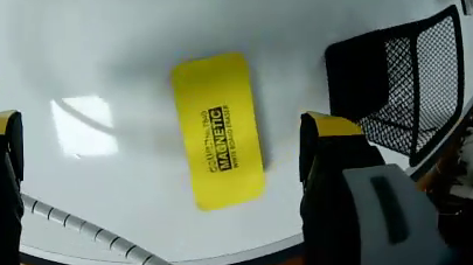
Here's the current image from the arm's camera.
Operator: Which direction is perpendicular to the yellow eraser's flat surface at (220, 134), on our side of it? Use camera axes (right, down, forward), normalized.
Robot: (0.18, 0.28, -0.94)
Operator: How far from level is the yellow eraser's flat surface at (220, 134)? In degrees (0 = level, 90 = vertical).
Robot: 2 deg
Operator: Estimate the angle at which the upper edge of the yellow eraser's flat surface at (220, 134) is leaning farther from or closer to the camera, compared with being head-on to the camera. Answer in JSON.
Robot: {"direction": "closer", "degrees": 17}
